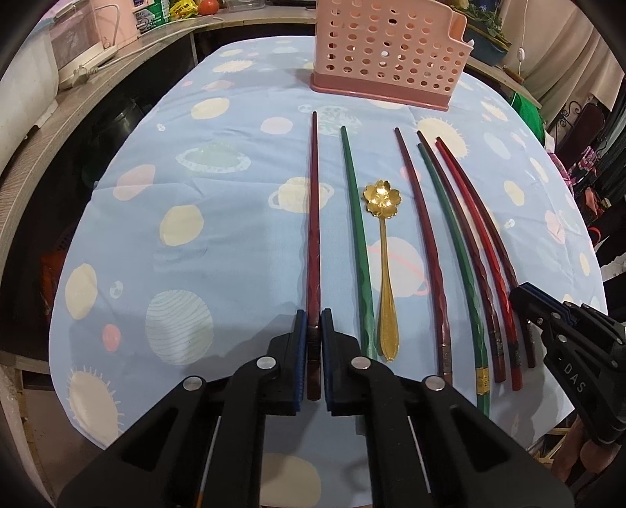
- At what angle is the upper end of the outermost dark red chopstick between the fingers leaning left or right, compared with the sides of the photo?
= 0 deg.
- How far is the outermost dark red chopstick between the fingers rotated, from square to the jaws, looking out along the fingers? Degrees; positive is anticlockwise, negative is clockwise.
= 0
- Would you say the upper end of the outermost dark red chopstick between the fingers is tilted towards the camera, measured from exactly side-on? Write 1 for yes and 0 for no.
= 0
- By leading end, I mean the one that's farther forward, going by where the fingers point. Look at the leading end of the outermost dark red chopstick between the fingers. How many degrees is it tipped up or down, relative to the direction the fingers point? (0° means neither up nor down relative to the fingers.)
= 48 deg up.
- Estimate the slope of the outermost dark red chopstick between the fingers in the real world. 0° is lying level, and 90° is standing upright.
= 2 deg.
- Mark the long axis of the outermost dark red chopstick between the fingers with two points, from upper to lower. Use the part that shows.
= x=314, y=111 and x=313, y=400
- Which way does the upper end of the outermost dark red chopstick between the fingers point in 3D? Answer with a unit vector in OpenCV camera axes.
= [0.01, -0.90, 0.44]
